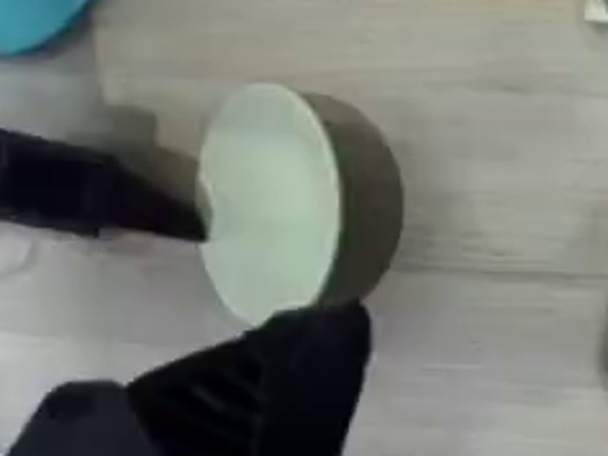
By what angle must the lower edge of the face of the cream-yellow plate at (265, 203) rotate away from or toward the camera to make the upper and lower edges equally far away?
Turn it away from the camera by 6 deg
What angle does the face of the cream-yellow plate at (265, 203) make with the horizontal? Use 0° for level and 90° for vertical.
15 deg
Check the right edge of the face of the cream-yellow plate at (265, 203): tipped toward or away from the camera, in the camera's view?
Toward the camera
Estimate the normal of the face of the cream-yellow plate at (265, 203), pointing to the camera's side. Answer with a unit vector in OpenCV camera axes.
[-0.66, -0.06, -0.75]
